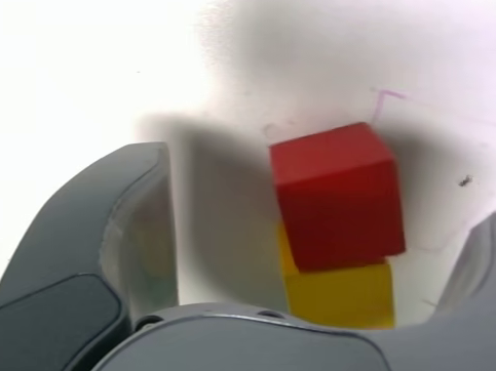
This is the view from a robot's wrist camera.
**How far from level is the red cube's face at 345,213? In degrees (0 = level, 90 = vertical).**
5 degrees

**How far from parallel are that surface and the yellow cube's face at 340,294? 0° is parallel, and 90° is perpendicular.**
2 degrees

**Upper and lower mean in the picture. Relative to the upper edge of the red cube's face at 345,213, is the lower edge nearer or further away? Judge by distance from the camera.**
further away

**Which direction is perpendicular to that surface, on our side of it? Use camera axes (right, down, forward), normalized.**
(0.02, 0.38, -0.93)

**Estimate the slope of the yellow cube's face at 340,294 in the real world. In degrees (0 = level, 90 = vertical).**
6 degrees

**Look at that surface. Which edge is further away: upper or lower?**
lower

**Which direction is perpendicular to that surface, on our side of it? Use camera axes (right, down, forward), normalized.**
(0.05, 0.37, -0.93)

